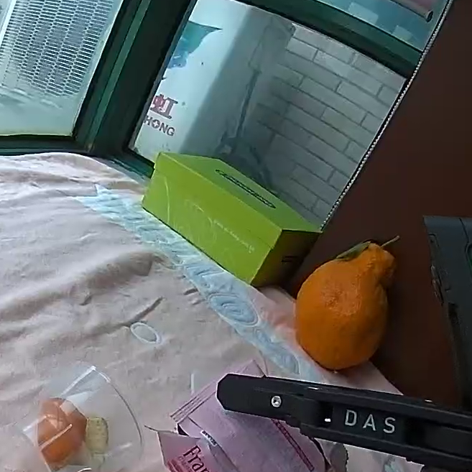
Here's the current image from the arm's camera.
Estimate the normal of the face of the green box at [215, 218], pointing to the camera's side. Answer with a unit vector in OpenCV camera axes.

x=-0.52, y=-0.01, z=-0.86

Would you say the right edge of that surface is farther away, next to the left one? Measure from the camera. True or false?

false

